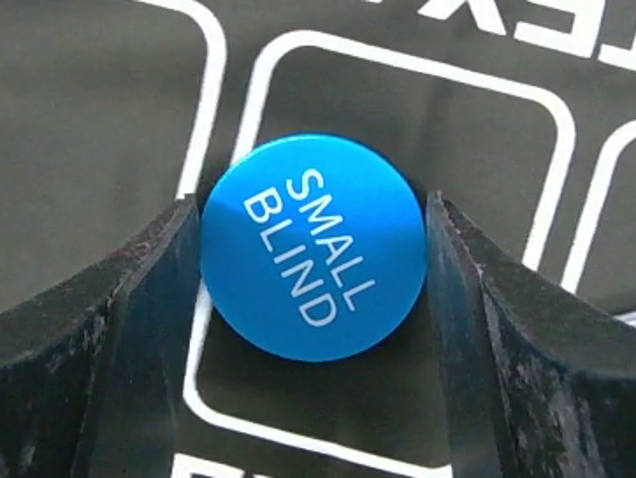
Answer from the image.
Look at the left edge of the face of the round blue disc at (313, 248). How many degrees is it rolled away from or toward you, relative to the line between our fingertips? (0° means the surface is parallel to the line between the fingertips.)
1° away
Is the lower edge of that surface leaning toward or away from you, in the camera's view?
away
